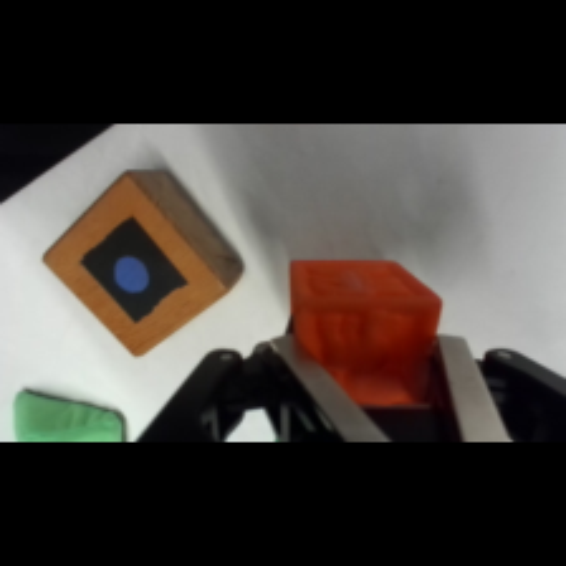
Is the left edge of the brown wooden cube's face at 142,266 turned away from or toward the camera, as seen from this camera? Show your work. Normal (right, down, forward): [-0.14, 0.31, -0.94]
Result: away from the camera
